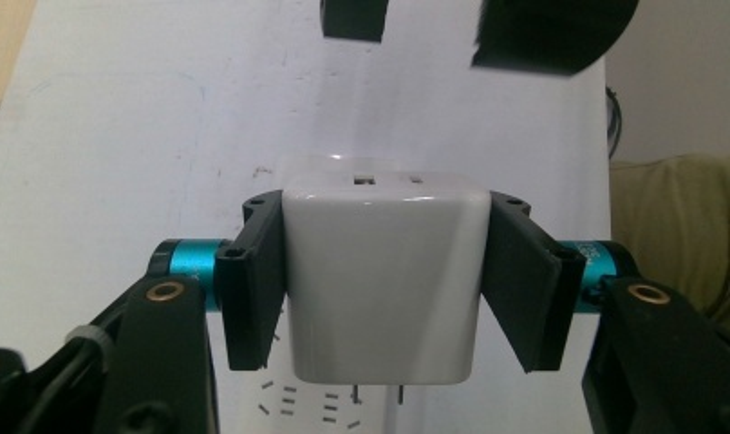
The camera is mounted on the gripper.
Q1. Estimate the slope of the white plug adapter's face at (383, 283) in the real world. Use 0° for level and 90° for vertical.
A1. 33°

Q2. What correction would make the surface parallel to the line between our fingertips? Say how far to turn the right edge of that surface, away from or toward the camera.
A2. 0°

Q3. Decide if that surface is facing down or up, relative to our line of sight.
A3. Down

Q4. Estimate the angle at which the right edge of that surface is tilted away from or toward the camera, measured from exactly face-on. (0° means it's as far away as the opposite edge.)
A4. Away by 5°

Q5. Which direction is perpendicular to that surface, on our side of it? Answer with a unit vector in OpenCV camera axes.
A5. x=0.04, y=0.26, z=-0.96

